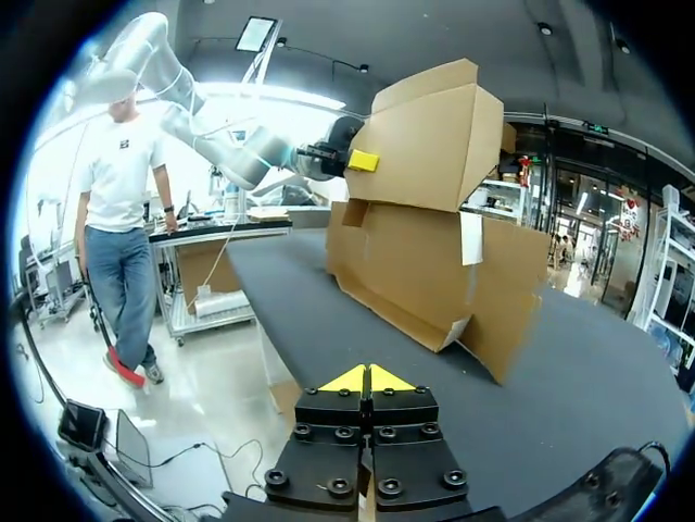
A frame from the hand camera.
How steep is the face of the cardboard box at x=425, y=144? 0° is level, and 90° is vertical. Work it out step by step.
Normal (right, down, forward): (-0.87, -0.04, -0.49)
Up: (0.07, -0.96, -0.27)
Result: 84 degrees.
